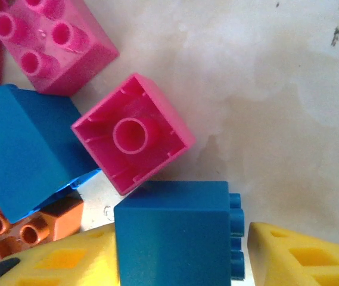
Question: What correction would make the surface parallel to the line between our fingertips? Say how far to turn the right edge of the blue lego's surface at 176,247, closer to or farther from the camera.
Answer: Turn it farther from the camera by 7°.

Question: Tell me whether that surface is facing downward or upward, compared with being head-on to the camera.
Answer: Down.

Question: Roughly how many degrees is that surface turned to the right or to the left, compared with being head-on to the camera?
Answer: Left by 11°.

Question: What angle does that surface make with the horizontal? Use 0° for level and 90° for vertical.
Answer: 2°.

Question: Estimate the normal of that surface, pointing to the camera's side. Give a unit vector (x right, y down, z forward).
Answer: [-0.19, 0.10, -0.98]

